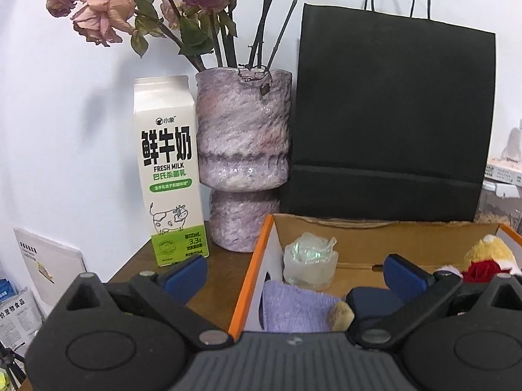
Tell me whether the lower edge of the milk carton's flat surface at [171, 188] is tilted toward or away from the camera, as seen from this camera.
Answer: Away
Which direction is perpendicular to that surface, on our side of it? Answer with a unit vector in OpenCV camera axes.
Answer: (0.41, 0.30, -0.86)
